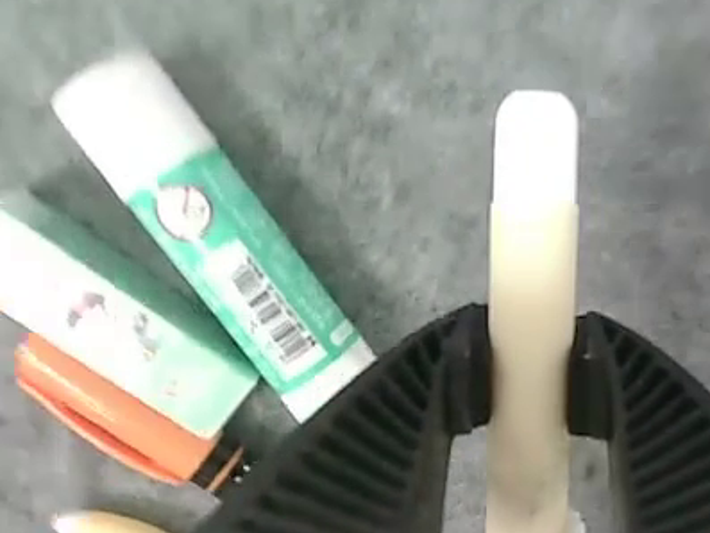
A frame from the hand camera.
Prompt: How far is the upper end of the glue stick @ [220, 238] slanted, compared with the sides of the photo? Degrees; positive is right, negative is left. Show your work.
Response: Ends: upper [92, 64]; lower [336, 395]
Result: -36

